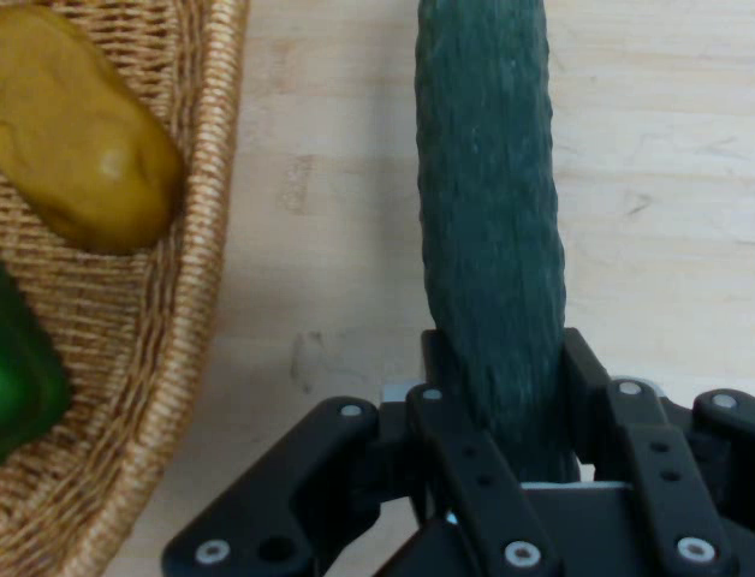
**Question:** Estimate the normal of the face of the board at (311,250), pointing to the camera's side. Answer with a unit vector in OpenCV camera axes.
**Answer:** (-0.08, -0.22, -0.97)

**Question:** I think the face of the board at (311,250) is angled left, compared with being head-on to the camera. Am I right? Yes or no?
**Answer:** Yes.

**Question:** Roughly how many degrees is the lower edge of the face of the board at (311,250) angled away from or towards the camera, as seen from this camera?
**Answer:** 16° towards.

